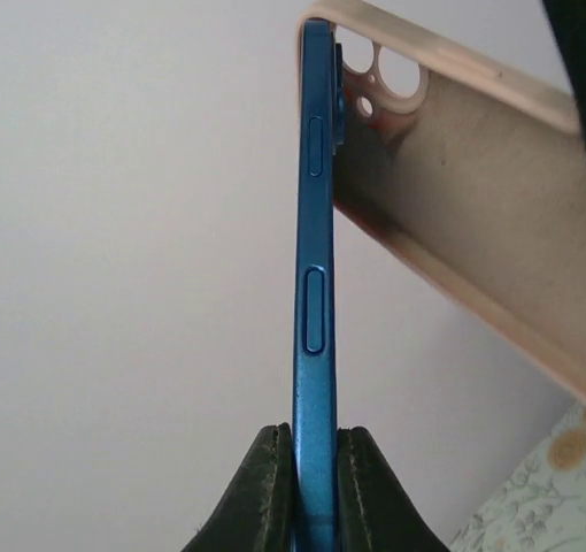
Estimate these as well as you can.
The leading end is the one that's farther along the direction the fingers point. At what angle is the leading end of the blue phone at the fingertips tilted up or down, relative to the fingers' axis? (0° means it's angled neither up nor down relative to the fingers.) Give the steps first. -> Ends: upper (321,20); lower (311,551)
Axis, lower to upper (right, down, forward): [0.04, -0.87, 0.49]
Fingers: [0.04, -0.42, 0.90]
Result: Up by 35 deg
